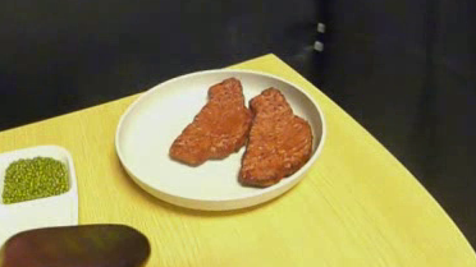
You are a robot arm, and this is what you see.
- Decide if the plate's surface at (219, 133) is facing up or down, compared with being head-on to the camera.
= up
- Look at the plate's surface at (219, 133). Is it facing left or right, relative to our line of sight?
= left
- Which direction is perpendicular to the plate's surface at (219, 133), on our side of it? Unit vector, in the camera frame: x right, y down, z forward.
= x=-0.08, y=-0.70, z=-0.71
